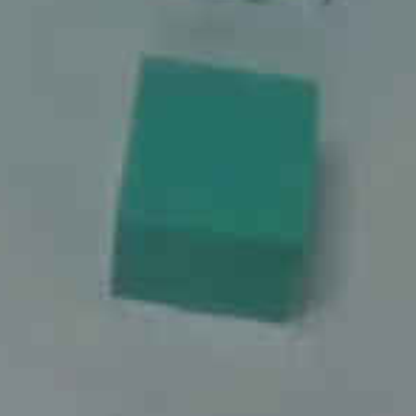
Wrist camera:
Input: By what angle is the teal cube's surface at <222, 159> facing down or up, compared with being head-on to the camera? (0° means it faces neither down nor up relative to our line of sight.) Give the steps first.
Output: Normal (right, down, forward): x=0.08, y=-0.44, z=-0.90
Result: 28 degrees up
